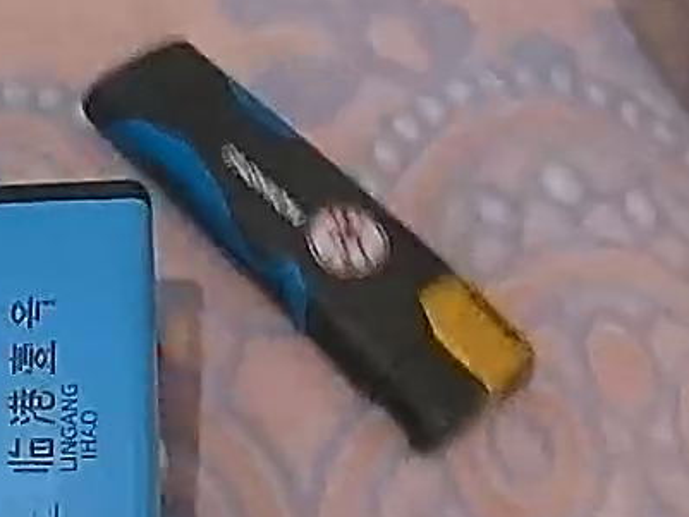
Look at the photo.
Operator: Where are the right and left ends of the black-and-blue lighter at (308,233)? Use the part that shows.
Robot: (494,417) and (114,57)
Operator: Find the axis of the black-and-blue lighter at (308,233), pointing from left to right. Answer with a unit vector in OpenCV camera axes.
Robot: (0.67, 0.63, -0.40)
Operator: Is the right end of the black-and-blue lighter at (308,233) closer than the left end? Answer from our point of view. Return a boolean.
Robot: True
